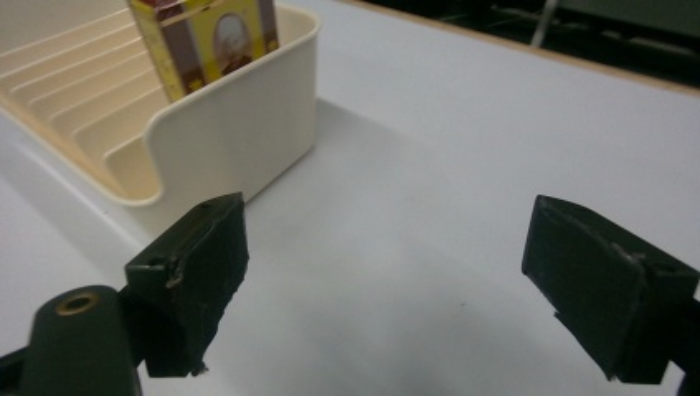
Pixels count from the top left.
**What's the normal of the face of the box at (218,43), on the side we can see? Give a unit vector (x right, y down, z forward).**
[0.78, 0.51, -0.38]

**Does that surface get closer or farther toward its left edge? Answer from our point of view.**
Closer.

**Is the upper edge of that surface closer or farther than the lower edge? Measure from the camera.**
Closer.

